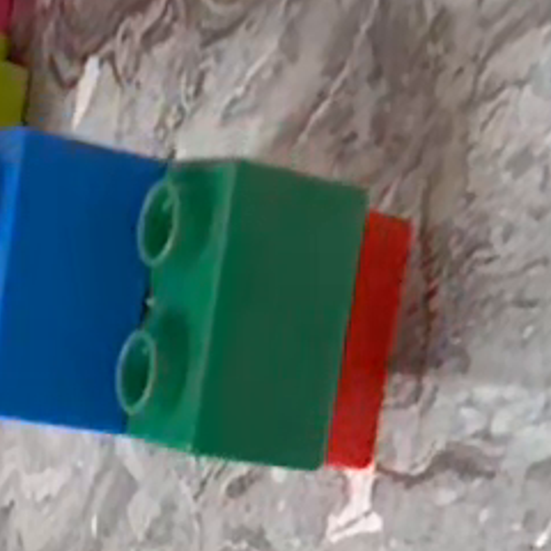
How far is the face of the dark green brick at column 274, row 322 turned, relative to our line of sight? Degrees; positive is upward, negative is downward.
-9
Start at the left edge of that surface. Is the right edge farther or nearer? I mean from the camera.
Farther
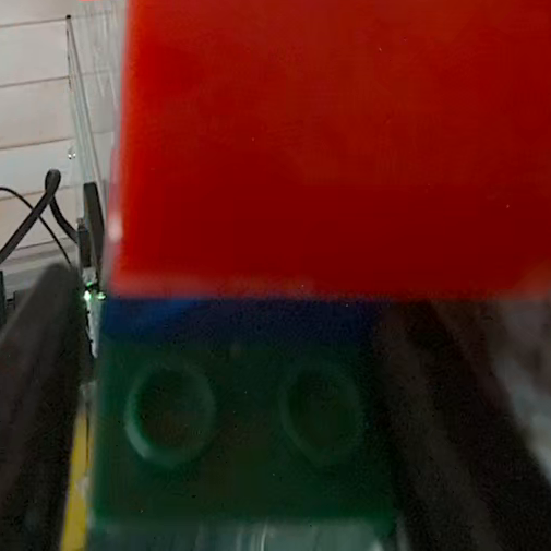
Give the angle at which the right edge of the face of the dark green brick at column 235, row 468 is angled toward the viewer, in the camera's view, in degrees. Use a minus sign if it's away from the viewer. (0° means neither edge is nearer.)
-4
